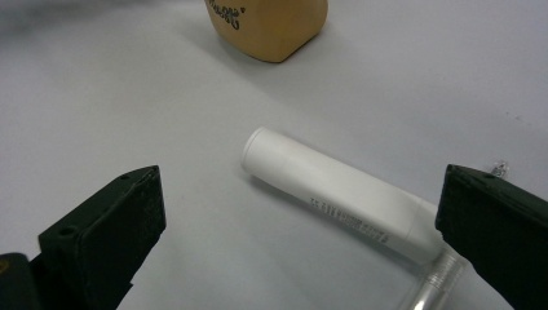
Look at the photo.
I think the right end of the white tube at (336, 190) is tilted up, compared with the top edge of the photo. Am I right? No.
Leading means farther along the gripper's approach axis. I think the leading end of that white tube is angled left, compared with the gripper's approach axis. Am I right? Yes.
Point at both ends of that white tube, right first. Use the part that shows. (444, 244) and (246, 145)
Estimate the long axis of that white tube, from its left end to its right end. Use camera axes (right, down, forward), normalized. [0.84, 0.41, -0.35]
